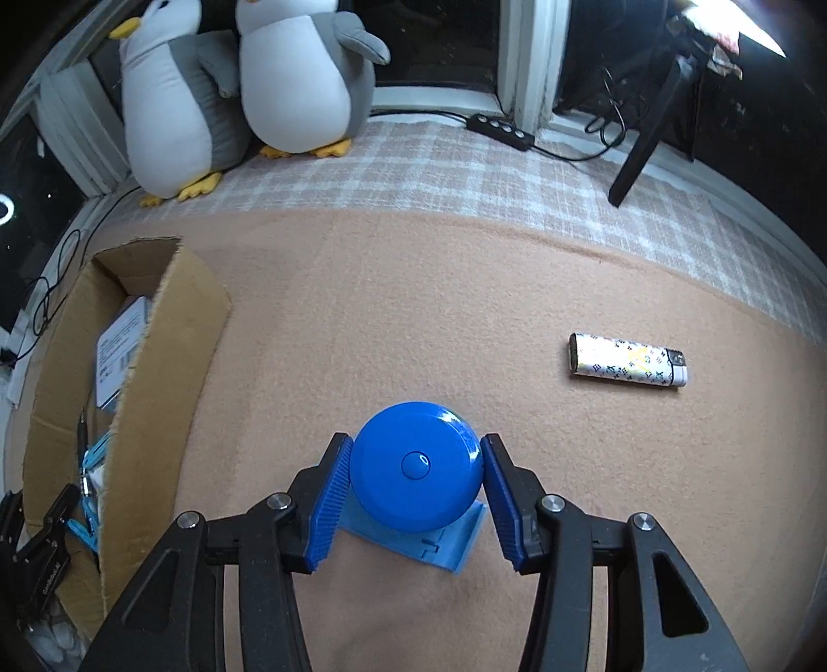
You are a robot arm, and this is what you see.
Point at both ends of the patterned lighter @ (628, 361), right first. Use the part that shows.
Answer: (689, 371) and (567, 352)
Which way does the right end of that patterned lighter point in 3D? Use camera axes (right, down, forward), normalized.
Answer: [0.98, 0.11, -0.14]
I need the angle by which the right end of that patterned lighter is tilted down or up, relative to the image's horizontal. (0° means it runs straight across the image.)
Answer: Down by 9°
